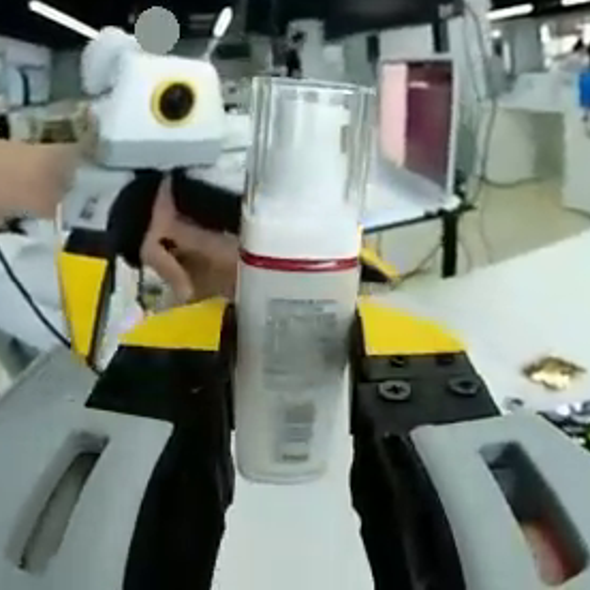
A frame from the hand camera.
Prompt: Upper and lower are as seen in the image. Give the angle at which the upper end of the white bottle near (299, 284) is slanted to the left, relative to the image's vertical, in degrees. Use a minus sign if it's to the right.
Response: -4

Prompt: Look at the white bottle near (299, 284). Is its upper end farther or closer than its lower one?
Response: closer

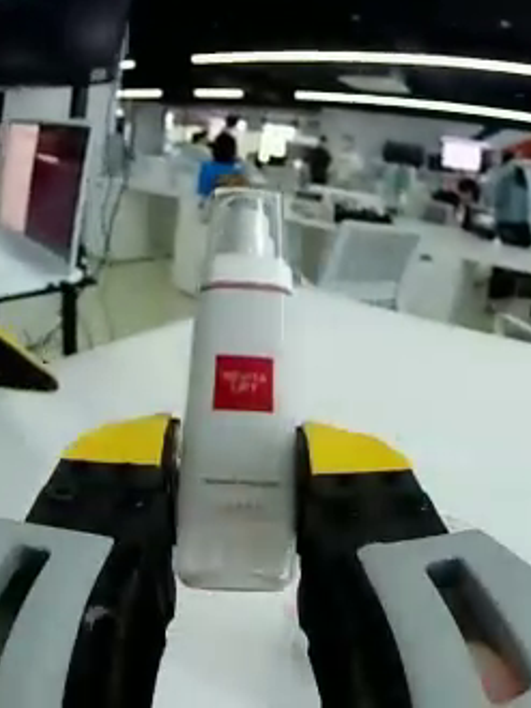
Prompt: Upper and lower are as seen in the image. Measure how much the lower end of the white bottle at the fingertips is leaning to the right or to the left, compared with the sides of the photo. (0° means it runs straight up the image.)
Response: left by 1 deg

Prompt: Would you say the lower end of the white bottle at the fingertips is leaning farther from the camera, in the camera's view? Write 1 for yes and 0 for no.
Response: 0

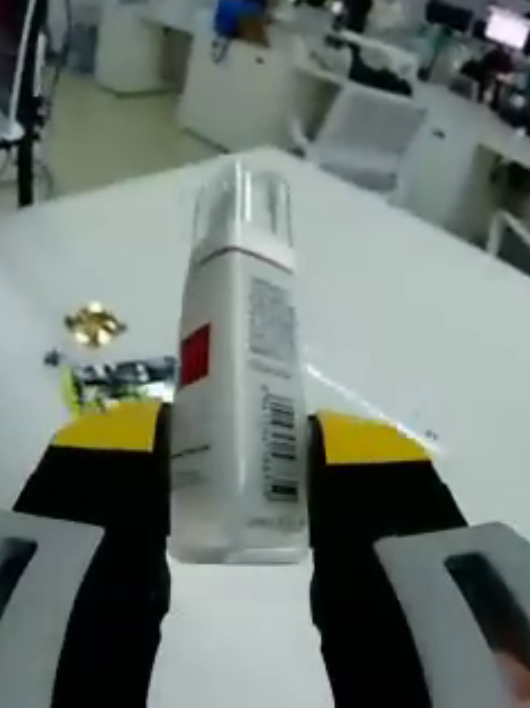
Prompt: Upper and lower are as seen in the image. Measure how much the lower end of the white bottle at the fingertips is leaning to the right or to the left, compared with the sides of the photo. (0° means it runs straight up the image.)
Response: left by 1 deg

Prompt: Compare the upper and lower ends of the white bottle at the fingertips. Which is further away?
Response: upper

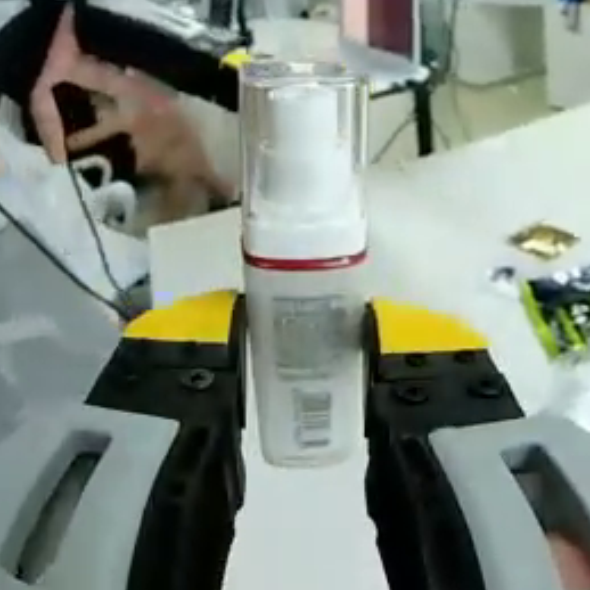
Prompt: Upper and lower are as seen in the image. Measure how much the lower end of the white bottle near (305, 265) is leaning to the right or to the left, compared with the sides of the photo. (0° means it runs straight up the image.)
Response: right by 1 deg

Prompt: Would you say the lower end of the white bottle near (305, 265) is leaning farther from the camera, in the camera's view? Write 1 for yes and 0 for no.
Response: 1

